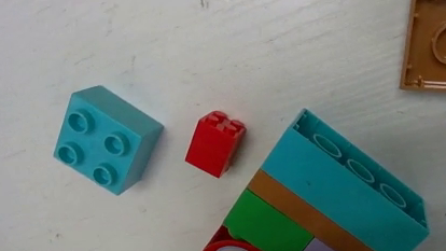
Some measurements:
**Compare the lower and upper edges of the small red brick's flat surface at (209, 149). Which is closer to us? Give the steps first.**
Normal (right, down, forward): (-0.31, 0.22, -0.93)
Result: the upper edge

